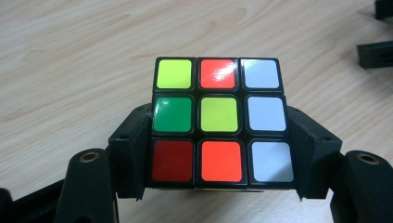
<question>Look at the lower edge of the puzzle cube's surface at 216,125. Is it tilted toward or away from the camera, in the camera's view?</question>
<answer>Toward</answer>
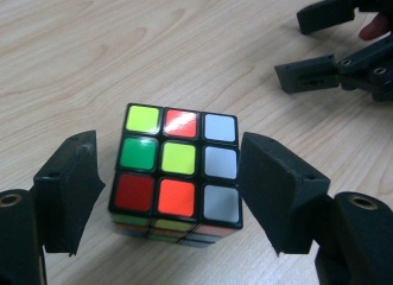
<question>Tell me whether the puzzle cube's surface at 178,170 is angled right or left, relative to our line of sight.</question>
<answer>Right</answer>
